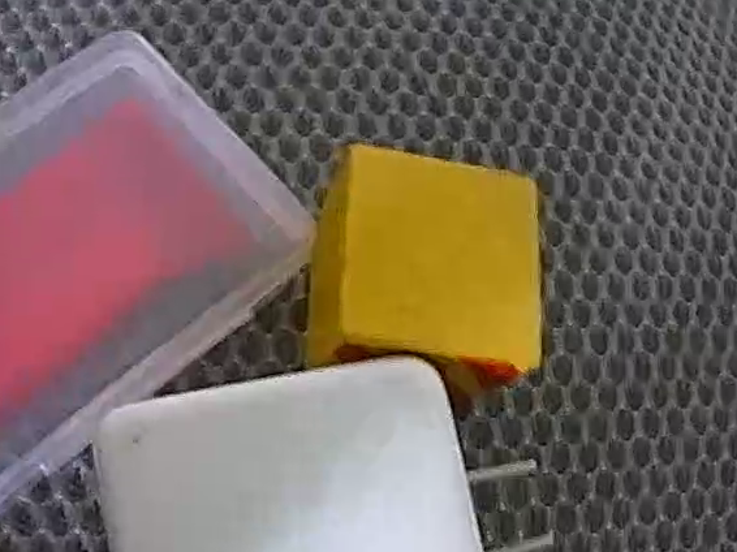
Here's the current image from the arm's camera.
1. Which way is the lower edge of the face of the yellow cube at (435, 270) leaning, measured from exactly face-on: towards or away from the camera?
Towards the camera
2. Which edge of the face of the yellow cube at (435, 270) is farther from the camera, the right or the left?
The right edge
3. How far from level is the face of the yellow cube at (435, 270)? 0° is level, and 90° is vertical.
4°
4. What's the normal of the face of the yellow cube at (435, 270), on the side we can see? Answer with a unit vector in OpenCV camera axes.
x=0.18, y=-0.31, z=-0.93
